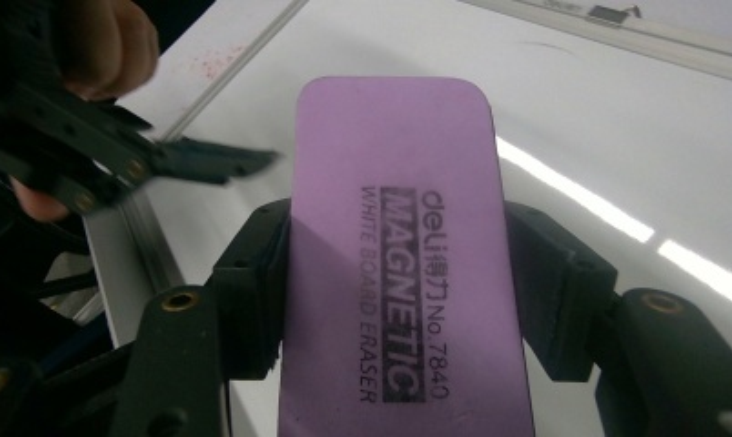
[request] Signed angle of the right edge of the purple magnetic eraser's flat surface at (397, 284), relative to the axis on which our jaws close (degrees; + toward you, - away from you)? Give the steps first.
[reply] Normal (right, down, forward): [0.03, -0.27, -0.96]
Line between the fingertips: [1.00, 0.01, 0.01]
Result: -1
